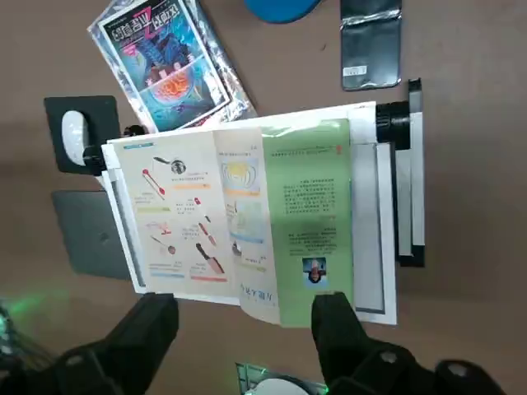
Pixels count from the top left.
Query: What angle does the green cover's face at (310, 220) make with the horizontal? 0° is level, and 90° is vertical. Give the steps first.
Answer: Normal (right, down, forward): [-0.15, 0.24, -0.96]
Up: [-0.39, 0.26, -0.88]
Result: 15°
